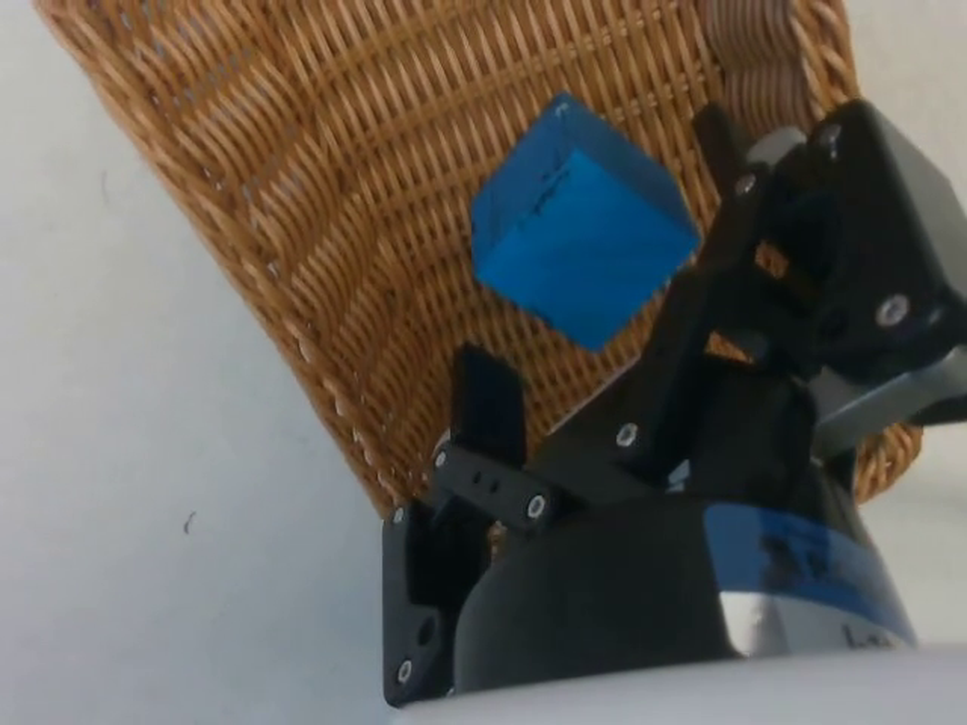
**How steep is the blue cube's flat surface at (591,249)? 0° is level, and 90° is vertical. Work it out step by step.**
Normal (right, down, forward): (-0.05, 0.61, -0.79)
Up: (-0.02, 0.59, -0.81)
Result: 3 deg

